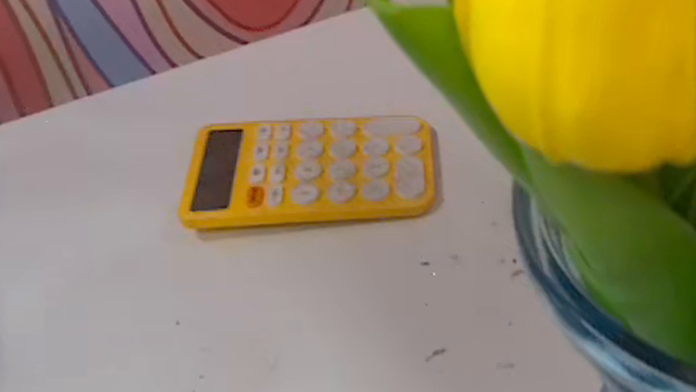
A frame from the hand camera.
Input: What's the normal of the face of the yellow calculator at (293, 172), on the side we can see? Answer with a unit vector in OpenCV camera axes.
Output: [-0.11, -0.77, -0.63]
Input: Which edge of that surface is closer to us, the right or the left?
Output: The right edge
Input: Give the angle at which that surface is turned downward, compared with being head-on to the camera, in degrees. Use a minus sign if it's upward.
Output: -53
